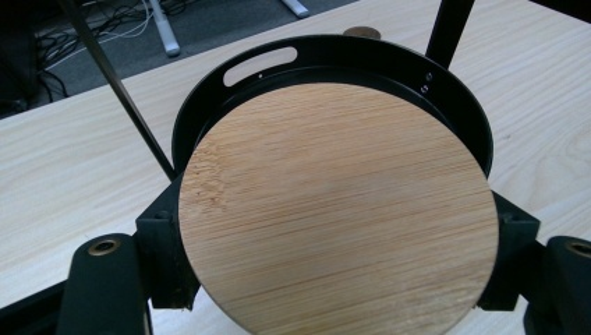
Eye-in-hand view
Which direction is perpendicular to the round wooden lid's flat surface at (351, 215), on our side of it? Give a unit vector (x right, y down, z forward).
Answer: (0.01, -0.48, -0.88)
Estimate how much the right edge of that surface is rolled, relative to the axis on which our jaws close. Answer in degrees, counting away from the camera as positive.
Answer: 1
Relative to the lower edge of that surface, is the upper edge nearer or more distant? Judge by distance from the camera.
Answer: more distant
